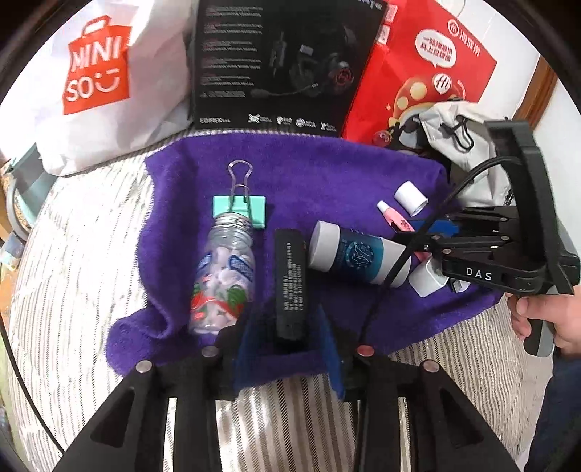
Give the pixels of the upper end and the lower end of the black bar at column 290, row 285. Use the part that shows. column 292, row 228 and column 288, row 342
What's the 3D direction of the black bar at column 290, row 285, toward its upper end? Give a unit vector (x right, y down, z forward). [0.02, -0.83, 0.56]
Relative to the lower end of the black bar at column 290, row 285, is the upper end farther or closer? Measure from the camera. Farther.
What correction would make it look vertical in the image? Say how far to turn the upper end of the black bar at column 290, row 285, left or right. Turn it left by 2°.
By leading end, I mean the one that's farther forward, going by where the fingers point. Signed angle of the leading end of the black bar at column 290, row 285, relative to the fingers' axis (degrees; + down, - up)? -45
